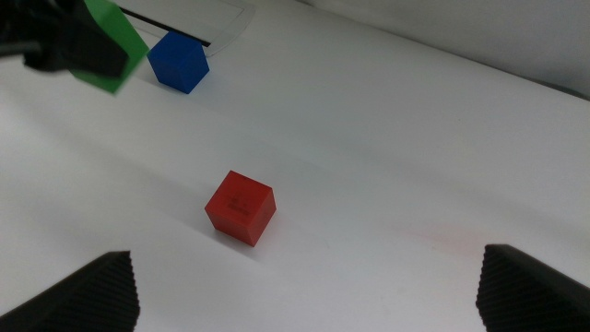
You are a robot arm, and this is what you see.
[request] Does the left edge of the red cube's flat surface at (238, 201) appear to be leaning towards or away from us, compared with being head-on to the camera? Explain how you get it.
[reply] Normal (right, down, forward): x=-0.07, y=-0.42, z=-0.90
Result: Away
